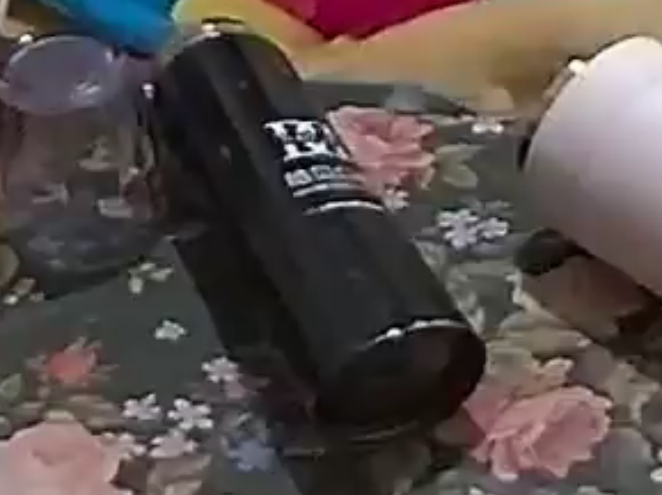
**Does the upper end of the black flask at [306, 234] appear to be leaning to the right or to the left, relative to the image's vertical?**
to the left

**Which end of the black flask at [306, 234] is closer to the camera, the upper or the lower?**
the lower end

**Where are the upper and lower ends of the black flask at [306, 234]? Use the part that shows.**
[196, 34] and [422, 429]

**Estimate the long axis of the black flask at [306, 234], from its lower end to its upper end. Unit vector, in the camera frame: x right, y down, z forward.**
x=-0.36, y=-0.66, z=0.66

